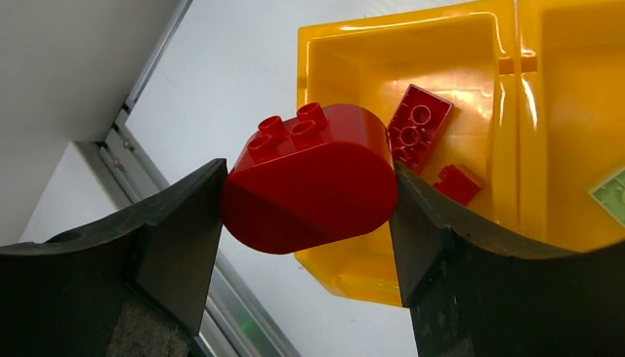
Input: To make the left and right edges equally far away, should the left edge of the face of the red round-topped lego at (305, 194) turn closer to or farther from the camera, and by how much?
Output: turn it closer to the camera by 8 degrees
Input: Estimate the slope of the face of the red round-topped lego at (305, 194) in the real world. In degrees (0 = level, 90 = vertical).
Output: 34 degrees
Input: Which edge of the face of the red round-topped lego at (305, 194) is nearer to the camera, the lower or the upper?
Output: upper
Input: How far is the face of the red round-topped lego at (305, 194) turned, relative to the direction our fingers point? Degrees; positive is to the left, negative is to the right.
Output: 4
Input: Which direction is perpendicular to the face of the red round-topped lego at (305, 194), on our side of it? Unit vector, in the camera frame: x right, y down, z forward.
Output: [-0.09, 0.50, -0.86]
